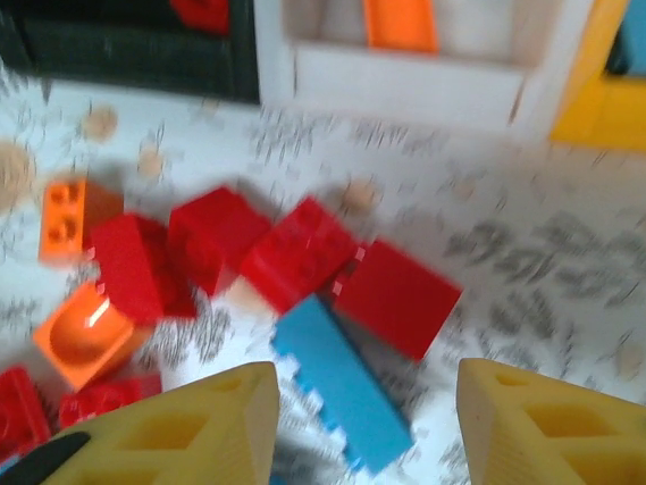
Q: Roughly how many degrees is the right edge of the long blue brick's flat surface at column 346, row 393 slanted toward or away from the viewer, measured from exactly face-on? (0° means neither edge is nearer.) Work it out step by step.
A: Normal (right, down, forward): (-0.15, -0.19, -0.97)
Result: 5 degrees toward the viewer.
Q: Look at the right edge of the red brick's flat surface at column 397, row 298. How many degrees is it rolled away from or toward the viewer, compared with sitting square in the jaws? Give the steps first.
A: Normal (right, down, forward): (-0.15, -0.19, -0.97)
Line between the fingertips: (1.00, -0.01, -0.09)
Result: 3 degrees toward the viewer.
